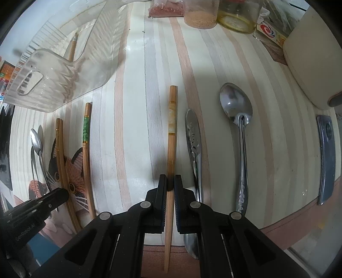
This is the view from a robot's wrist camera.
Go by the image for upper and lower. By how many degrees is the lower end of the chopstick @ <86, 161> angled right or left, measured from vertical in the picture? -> 3 deg right
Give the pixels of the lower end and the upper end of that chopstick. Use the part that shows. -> <94, 219> and <88, 102>
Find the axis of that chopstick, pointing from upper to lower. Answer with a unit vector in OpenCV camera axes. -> [0.04, 0.99, -0.10]
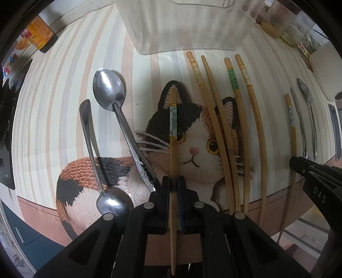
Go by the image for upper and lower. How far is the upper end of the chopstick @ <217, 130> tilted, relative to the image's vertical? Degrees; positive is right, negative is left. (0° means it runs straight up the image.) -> -15
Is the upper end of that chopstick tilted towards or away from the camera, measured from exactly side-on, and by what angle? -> 9 deg away
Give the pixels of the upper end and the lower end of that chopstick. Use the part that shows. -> <188, 51> and <232, 214>
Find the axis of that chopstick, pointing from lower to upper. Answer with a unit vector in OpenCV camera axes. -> [-0.23, -0.96, 0.13]
